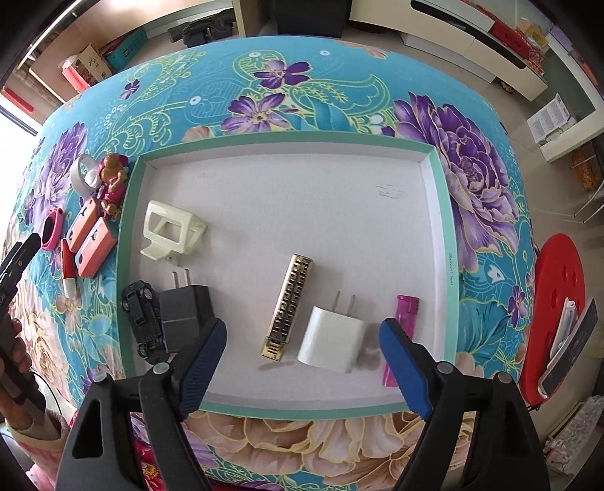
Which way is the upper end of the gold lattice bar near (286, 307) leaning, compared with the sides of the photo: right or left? right
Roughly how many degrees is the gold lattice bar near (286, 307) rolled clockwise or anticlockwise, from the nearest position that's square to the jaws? 19 deg clockwise
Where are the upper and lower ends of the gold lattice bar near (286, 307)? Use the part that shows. (303, 256) and (270, 359)
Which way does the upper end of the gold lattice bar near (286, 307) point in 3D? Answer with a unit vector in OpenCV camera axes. (0.31, -0.94, 0.16)
